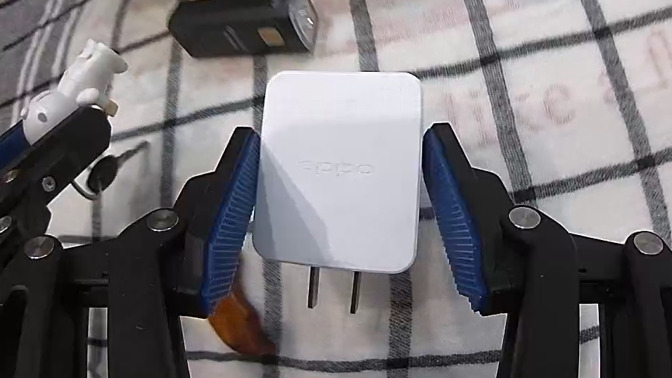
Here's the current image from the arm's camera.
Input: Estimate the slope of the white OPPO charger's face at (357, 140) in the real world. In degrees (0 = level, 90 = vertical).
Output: 12°
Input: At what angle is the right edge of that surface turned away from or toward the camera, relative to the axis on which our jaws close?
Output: Toward the camera by 6°
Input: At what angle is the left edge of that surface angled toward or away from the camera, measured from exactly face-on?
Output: Away from the camera by 4°
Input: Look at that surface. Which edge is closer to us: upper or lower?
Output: The lower edge
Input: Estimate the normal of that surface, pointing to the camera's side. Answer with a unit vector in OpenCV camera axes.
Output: x=-0.11, y=-0.20, z=-0.97
